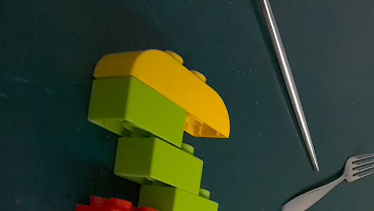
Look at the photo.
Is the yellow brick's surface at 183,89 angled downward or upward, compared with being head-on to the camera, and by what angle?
7° up

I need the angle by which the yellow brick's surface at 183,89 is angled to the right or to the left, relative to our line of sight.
39° right

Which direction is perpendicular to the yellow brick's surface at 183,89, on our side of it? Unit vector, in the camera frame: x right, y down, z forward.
(0.62, -0.08, -0.78)

